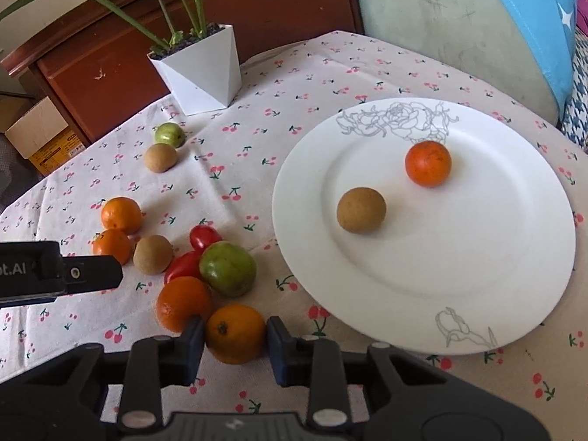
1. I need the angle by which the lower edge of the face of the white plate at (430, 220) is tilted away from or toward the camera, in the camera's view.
39 degrees toward
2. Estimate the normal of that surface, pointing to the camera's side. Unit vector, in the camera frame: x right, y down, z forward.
[-0.19, -0.62, -0.76]
